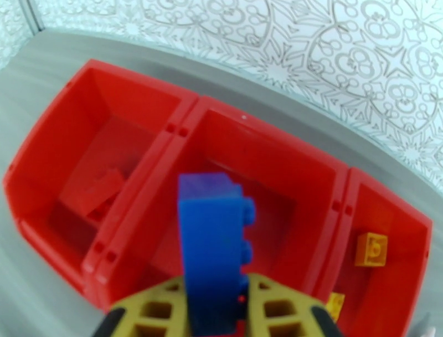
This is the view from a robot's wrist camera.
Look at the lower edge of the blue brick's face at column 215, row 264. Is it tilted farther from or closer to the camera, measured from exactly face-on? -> Farther.
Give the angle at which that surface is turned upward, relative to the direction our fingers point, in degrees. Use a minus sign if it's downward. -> 19
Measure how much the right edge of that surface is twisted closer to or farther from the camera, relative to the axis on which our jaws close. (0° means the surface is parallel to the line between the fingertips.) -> 7° farther.
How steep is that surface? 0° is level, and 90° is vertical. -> 32°.
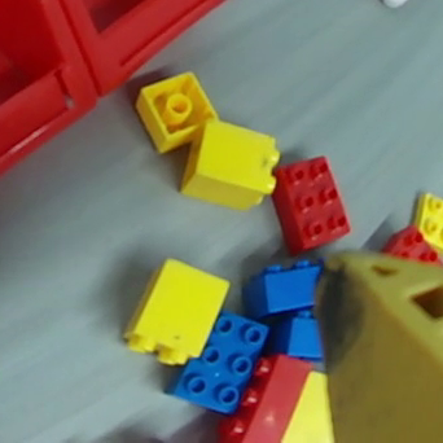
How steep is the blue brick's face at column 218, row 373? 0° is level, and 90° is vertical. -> 1°.
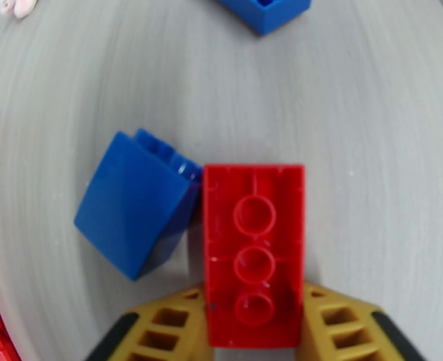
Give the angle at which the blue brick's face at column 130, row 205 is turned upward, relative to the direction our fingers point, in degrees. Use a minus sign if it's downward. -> 32
